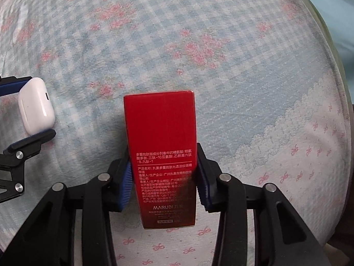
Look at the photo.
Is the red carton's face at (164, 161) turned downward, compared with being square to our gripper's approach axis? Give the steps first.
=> Normal (right, down, forward): (0.10, 0.22, -0.97)
Fingers: (-0.08, -0.41, 0.91)
Result: No
